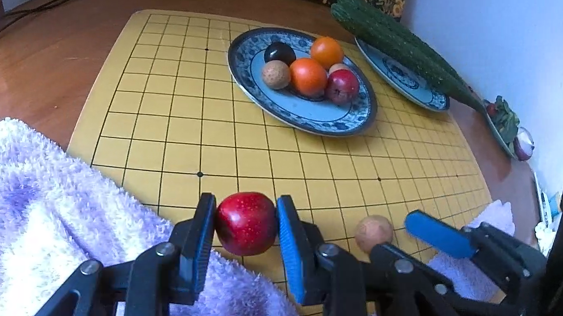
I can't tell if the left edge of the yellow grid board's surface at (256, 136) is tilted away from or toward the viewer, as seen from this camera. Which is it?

Toward

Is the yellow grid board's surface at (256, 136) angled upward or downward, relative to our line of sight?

Up

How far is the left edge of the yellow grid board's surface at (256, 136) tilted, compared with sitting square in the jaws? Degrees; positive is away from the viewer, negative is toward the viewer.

-12

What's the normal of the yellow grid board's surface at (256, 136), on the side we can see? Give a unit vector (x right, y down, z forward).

[0.34, -0.53, -0.78]

